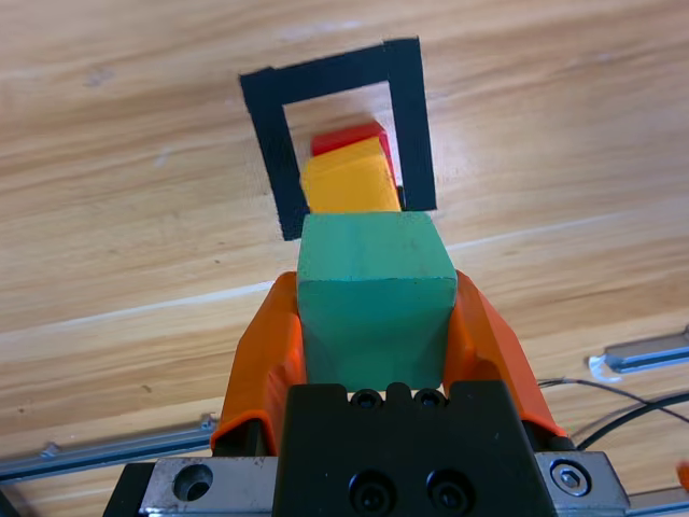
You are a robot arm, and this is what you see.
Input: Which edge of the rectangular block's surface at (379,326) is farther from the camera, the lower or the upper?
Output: Lower
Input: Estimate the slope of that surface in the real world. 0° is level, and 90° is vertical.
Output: 4°
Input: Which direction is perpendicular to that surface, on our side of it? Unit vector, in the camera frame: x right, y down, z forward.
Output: (0.01, 0.47, -0.88)
